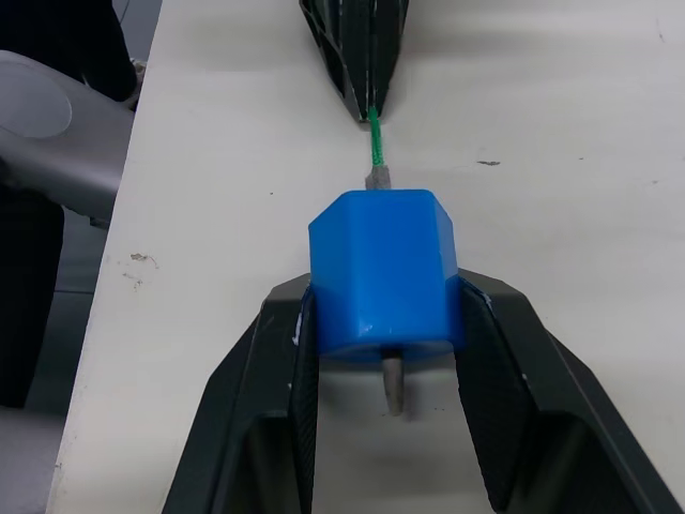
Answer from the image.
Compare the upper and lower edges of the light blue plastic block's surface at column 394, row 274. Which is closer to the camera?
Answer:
Lower.
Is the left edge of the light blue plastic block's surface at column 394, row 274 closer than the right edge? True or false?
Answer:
True.
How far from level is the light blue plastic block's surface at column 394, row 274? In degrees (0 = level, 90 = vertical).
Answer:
4 deg.
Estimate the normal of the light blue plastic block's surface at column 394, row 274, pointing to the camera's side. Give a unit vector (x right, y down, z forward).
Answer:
x=0.07, y=-0.38, z=-0.92
